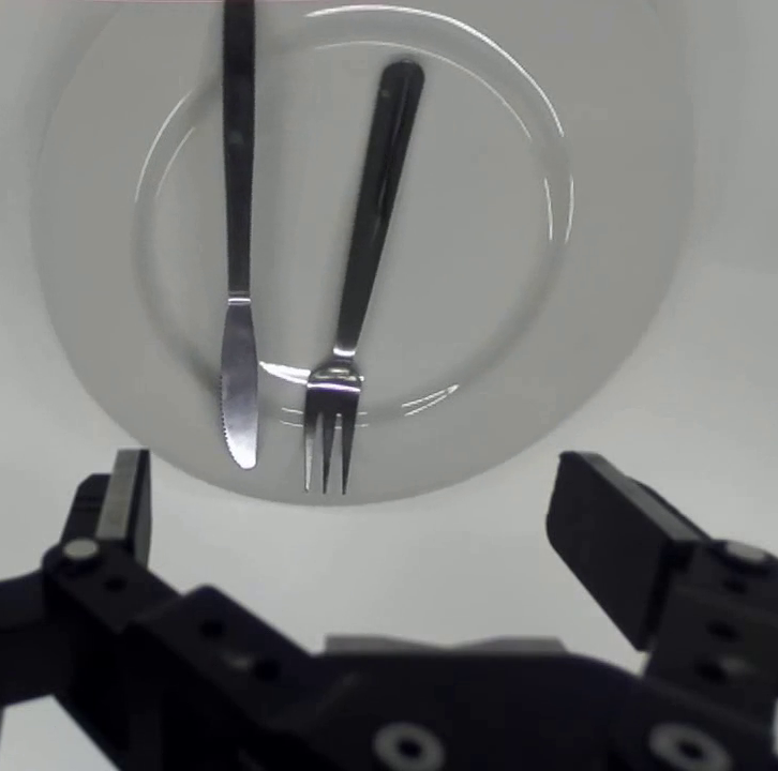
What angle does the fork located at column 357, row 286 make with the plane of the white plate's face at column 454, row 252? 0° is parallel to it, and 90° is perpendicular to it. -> 0°
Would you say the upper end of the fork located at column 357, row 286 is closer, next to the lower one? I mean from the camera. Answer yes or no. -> Yes
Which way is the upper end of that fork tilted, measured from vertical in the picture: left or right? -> Right
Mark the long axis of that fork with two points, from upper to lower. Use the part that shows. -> column 408, row 59 and column 310, row 492
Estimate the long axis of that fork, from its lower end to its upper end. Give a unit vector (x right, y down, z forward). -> [0.22, -0.86, -0.46]
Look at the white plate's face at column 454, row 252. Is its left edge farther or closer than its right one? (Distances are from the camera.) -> Closer
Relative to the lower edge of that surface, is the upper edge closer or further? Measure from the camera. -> Closer
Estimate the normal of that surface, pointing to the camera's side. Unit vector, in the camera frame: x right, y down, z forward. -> [0.17, 0.50, -0.85]
